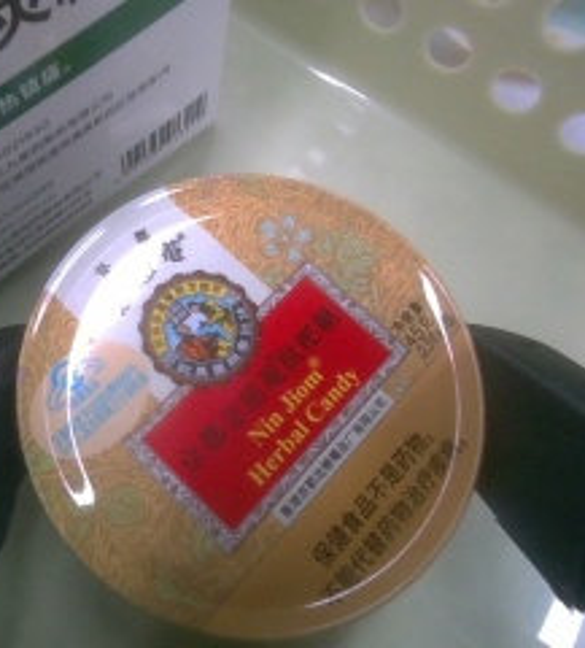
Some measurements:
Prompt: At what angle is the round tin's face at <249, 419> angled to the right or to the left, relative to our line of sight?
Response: Right by 8 deg.

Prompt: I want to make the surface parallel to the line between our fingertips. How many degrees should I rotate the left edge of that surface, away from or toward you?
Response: Turn it away from me by 2 deg.

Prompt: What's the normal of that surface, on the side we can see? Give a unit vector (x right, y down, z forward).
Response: (0.21, -0.24, -0.95)

